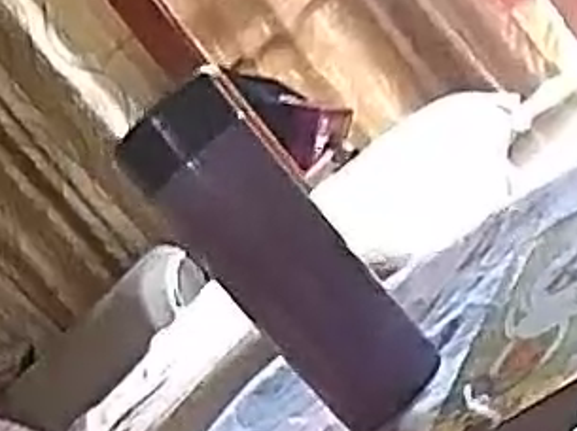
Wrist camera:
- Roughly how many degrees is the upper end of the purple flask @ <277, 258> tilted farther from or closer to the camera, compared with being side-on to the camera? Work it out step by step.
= Ends: upper <152, 108>; lower <408, 406>
Axis, lower to upper (right, down, forward): [-0.66, -0.75, -0.02]
Result: Closer to the camera by 3°
